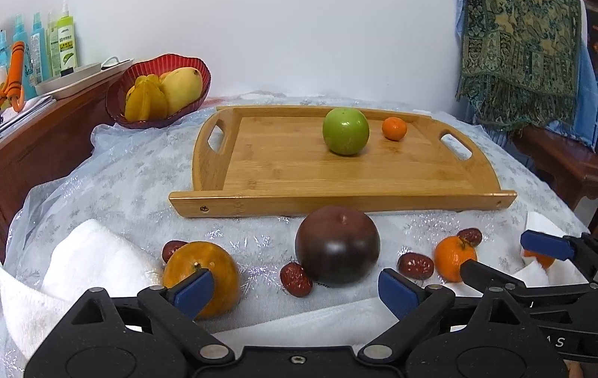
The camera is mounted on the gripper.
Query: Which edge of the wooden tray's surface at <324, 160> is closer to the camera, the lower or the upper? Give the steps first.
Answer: Normal (right, down, forward): [0.04, -0.82, -0.57]
Result: lower
